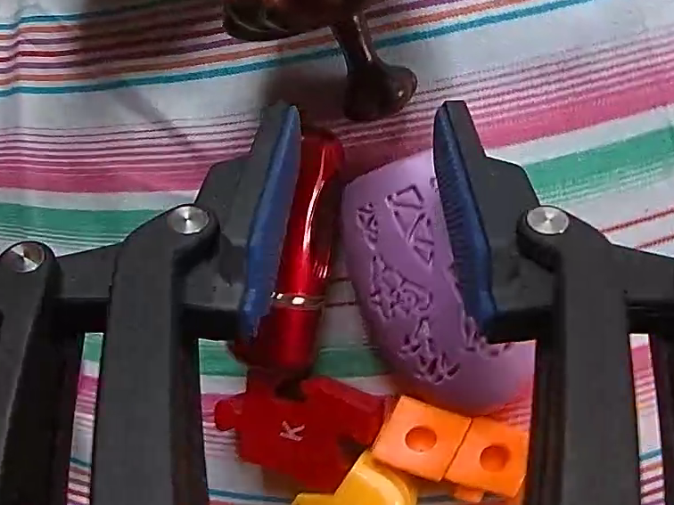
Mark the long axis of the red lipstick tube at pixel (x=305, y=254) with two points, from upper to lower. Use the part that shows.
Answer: (x=327, y=131) and (x=285, y=376)
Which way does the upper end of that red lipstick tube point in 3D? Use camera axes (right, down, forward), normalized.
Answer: [0.16, -0.99, -0.01]
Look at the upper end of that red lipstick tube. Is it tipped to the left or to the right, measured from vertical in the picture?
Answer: To the right
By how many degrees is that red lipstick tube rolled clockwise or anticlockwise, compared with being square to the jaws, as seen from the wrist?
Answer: Clockwise by 11°
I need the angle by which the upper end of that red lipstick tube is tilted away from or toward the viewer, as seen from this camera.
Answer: Toward the viewer by 2°
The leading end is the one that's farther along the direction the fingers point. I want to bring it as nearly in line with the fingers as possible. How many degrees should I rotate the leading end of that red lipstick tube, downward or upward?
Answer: Turn it downward by 46°
